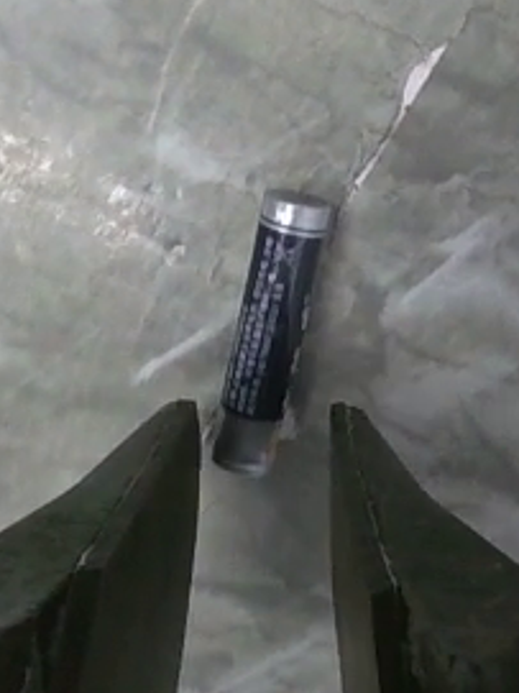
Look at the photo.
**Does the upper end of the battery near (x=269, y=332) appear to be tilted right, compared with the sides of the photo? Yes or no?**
Yes.

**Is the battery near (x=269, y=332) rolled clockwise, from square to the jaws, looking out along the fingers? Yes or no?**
Yes.

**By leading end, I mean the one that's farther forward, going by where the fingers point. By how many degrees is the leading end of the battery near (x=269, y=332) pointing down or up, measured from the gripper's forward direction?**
Up by 54°.

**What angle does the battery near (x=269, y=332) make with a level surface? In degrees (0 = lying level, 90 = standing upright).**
4°.

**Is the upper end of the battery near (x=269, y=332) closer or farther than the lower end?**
Closer.

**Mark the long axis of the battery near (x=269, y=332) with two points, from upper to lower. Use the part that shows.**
(x=297, y=192) and (x=240, y=473)

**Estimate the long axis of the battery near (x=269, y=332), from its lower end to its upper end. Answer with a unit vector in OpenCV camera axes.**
[0.19, -0.94, -0.29]

